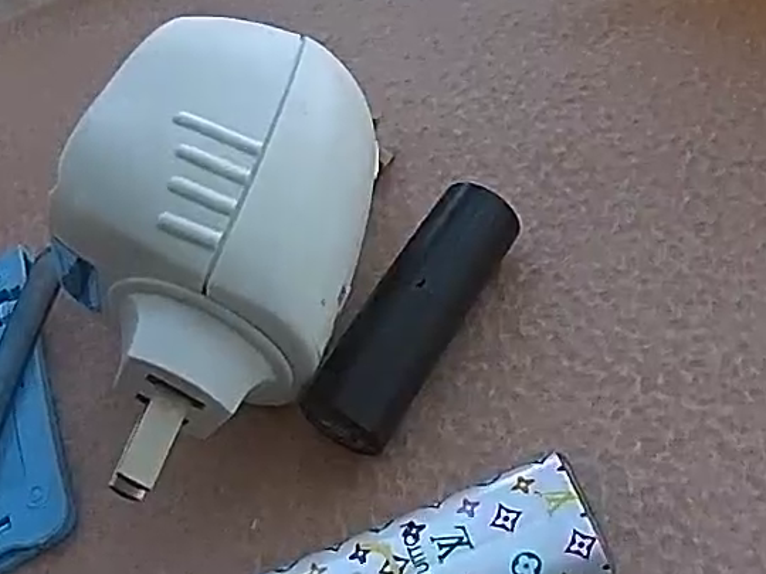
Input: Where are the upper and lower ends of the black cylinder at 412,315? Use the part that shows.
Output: 494,192 and 333,441
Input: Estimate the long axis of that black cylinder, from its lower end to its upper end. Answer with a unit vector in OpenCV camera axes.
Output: x=0.51, y=-0.75, z=0.42
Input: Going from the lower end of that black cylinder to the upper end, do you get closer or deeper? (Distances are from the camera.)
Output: Deeper.
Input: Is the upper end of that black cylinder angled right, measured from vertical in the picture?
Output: Yep.
